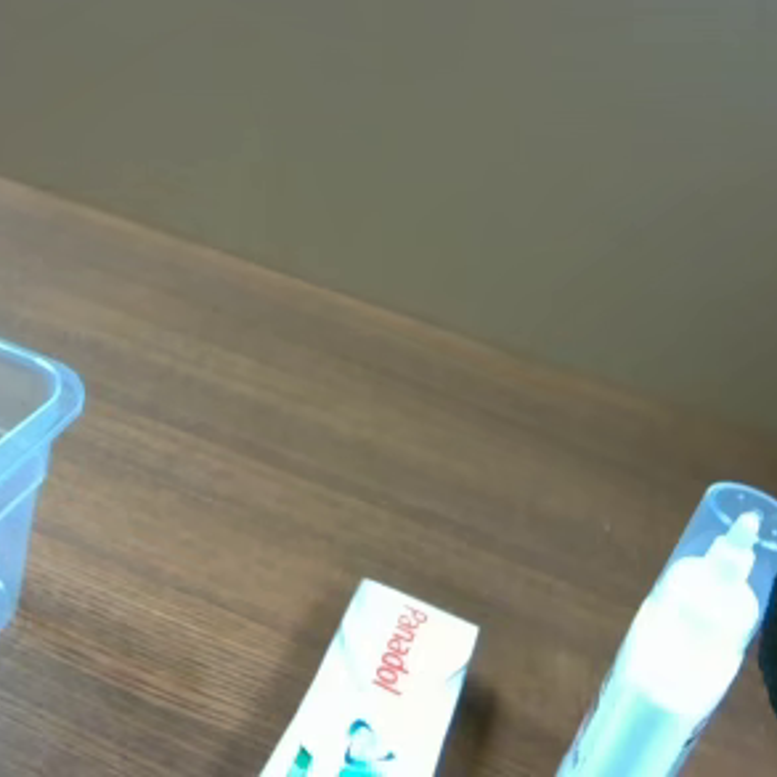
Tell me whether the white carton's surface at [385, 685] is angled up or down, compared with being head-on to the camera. up
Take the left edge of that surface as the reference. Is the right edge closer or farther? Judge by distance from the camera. farther
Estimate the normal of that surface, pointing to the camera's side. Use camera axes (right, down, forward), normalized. [0.26, -0.86, -0.45]
